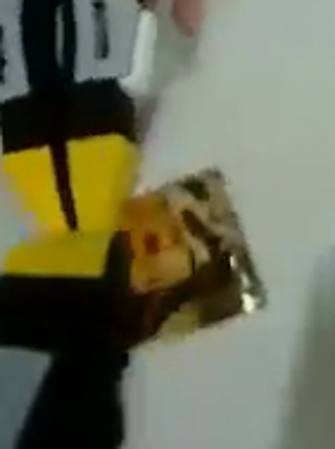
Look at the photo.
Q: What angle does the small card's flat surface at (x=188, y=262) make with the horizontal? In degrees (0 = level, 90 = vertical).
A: 0°
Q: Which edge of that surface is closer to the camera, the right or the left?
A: right
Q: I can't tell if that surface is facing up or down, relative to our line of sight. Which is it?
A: up
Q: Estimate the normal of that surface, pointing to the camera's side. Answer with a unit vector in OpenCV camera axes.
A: [-0.38, -0.48, -0.79]
